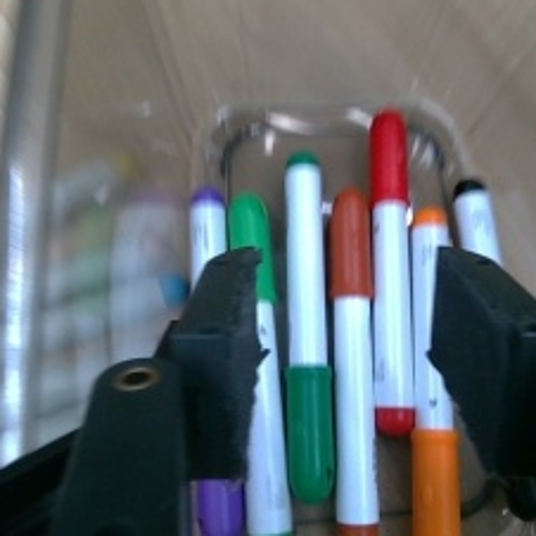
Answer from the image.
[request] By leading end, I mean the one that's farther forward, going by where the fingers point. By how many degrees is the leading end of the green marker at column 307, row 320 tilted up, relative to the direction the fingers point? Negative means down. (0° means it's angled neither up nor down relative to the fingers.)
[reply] 56
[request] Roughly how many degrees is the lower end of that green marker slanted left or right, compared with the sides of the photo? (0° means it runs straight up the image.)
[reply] 2° right
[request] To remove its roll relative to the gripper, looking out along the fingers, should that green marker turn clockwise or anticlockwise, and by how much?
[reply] turn it 2° clockwise
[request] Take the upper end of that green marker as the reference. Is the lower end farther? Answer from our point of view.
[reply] nope
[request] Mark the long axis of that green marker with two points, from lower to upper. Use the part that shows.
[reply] column 312, row 501 and column 302, row 152
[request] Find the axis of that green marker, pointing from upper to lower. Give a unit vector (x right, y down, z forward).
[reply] [0.01, 0.97, -0.25]
